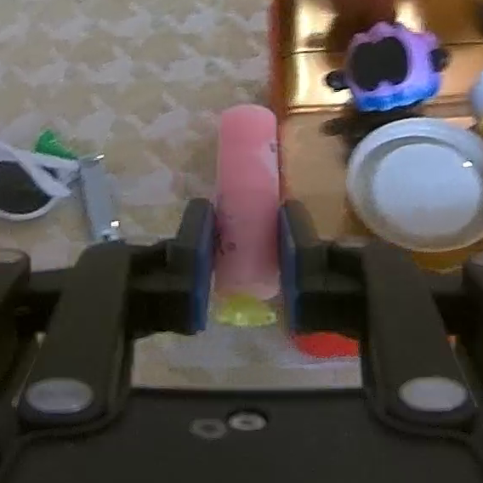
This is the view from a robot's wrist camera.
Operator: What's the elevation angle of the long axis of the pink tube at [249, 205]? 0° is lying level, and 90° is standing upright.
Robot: 5°
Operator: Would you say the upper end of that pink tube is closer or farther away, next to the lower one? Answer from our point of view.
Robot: Farther away
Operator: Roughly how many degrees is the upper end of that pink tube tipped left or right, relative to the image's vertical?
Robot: Right by 3°
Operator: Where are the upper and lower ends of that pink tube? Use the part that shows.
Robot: [253, 105] and [244, 305]
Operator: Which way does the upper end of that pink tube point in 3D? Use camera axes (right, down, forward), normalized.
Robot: [0.05, -0.84, 0.54]
